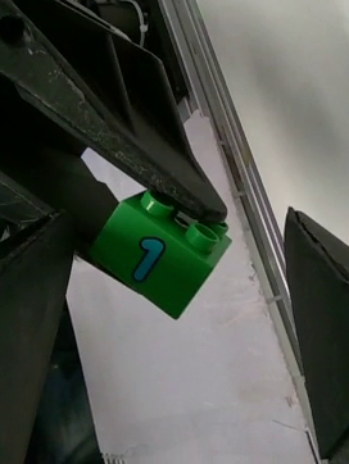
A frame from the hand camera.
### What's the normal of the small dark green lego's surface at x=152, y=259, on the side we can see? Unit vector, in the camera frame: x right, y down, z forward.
x=-0.26, y=0.19, z=-0.95

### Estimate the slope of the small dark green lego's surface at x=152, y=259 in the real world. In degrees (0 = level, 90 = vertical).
46°

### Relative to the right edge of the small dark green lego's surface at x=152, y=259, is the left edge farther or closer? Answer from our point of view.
farther

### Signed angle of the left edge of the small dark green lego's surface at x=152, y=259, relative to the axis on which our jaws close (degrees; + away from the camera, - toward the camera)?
12

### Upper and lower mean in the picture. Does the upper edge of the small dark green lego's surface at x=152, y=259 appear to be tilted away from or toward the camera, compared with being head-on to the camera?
toward

